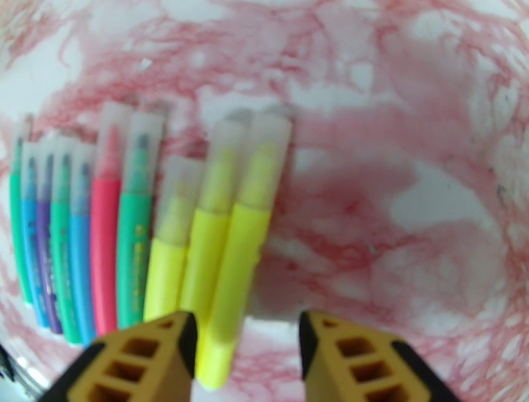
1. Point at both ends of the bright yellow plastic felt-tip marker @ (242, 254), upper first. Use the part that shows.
(275, 113) and (208, 389)
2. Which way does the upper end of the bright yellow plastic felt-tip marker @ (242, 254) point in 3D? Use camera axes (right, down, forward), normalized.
[0.23, -0.97, -0.02]
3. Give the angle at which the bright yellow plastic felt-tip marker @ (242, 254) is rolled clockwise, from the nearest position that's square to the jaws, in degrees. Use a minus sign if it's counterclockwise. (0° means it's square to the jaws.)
15
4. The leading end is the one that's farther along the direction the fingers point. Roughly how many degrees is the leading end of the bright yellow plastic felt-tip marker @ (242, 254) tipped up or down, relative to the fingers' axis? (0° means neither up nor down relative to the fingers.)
62° up.
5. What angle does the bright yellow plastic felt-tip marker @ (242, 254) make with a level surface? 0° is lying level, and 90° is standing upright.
5°.
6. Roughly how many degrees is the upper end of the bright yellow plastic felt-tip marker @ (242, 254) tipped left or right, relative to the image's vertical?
14° right.
